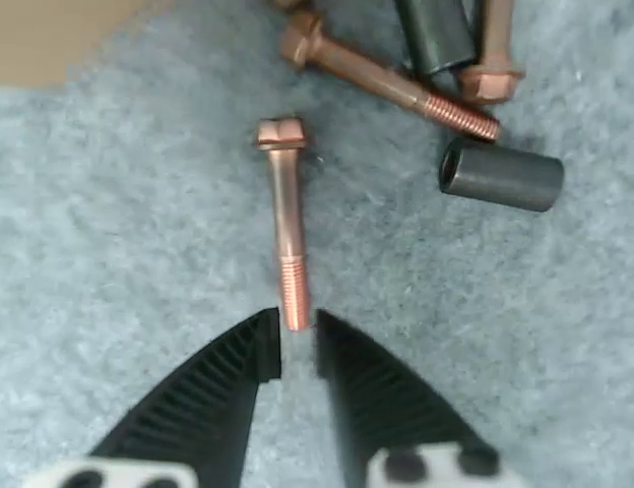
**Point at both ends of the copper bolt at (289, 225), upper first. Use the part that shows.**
(282, 118) and (296, 330)

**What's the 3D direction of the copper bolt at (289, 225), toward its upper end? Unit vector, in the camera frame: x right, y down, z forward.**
(-0.04, -0.95, -0.31)

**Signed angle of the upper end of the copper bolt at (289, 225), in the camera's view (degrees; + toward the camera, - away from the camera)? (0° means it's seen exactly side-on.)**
16

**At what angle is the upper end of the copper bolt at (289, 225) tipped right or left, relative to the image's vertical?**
4 degrees left.

